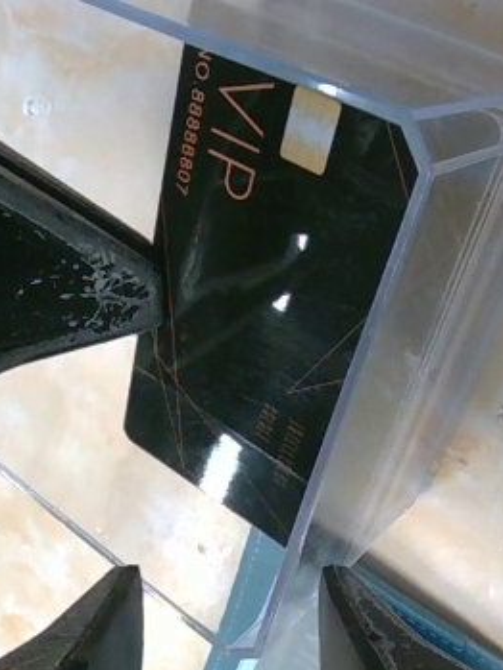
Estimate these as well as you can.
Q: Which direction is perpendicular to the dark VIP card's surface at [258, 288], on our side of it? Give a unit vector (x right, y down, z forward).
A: x=-0.63, y=0.22, z=-0.74
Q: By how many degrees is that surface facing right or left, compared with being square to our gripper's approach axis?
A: 42 deg left
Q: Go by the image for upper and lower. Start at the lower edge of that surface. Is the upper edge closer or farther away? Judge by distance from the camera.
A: Closer
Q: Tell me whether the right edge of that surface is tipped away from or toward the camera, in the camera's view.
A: Toward the camera
